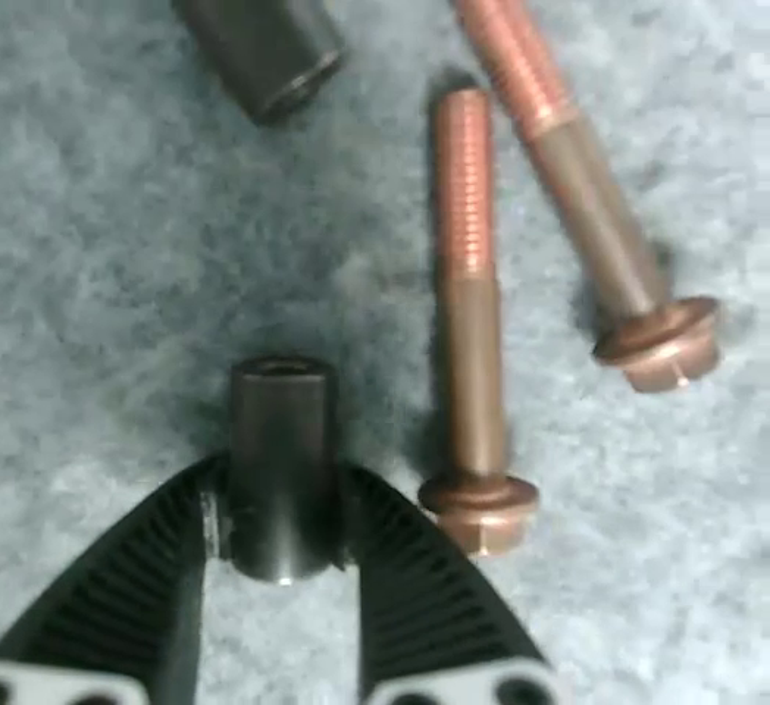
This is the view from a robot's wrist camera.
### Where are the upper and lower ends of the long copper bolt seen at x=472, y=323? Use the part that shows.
x=460, y=87 and x=486, y=554

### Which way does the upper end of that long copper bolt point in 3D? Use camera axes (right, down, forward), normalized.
(-0.07, -0.99, -0.14)

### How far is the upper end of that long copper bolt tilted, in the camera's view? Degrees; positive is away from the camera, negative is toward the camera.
-7

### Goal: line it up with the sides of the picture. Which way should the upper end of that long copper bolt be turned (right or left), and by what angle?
Turn it 3 degrees right.

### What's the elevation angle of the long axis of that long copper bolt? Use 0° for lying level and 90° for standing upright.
2 degrees.

